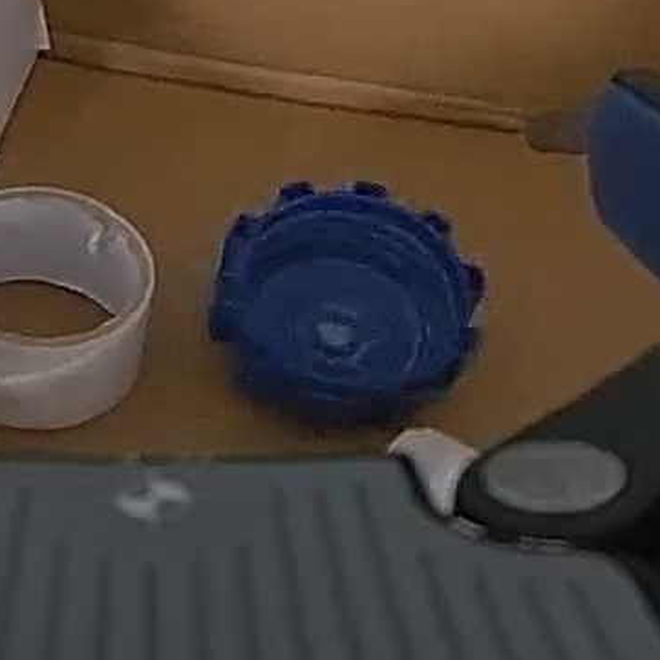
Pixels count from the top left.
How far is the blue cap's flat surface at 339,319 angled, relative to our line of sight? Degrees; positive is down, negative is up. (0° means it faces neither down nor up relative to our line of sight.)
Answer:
-34
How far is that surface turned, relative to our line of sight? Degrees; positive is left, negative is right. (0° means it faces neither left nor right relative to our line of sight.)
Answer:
-5
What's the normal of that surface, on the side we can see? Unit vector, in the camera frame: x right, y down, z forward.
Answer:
x=0.07, y=-0.55, z=-0.83
